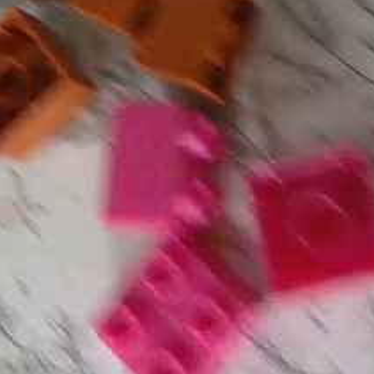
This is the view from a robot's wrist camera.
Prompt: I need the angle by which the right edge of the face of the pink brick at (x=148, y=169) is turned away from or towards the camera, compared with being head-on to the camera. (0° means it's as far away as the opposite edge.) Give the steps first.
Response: Normal (right, down, forward): [-0.31, -0.06, -0.95]
Result: Towards by 21 degrees

